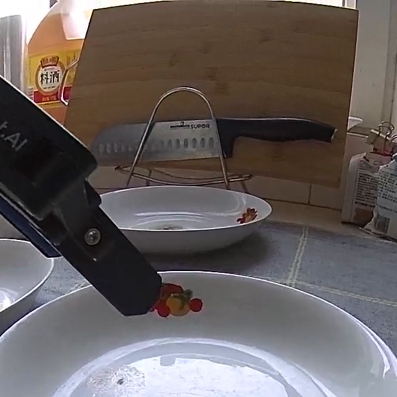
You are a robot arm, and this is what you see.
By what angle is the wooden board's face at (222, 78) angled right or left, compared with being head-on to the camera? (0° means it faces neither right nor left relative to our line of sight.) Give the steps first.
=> Normal (right, down, forward): (-0.26, -0.19, -0.95)
Result: 14° left
